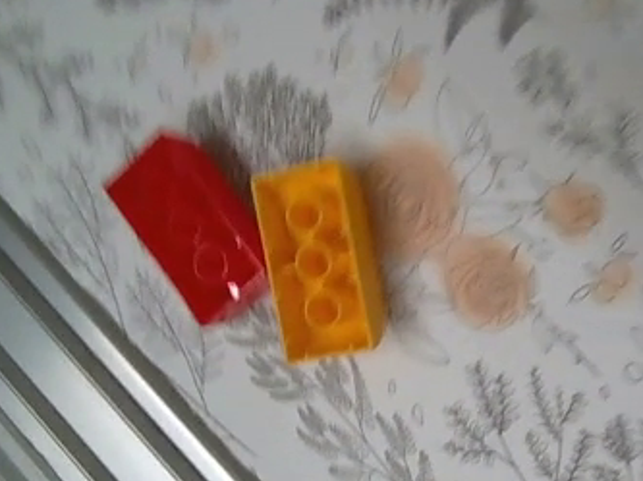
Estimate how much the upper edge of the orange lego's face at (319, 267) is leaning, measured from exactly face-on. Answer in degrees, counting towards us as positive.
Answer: -1
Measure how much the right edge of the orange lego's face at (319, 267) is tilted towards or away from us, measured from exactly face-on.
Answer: 18° towards.
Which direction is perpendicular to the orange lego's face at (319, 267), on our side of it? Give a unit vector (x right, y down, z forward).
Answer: [-0.30, -0.05, -0.95]
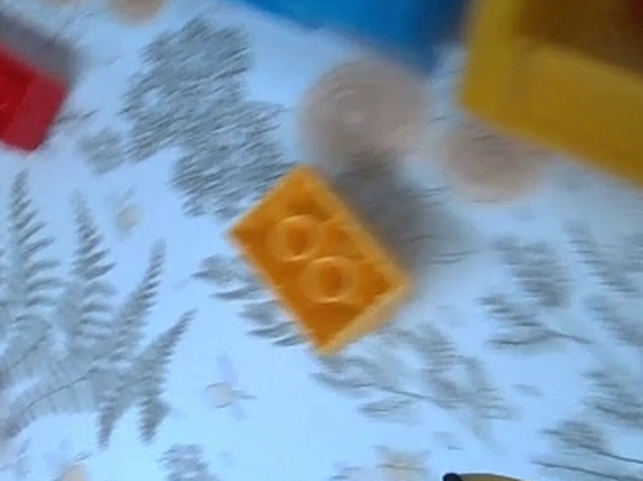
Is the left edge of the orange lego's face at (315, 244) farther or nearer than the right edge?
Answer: Farther.
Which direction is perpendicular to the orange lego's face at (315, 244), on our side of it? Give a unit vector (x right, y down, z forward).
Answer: [-0.29, -0.13, -0.95]
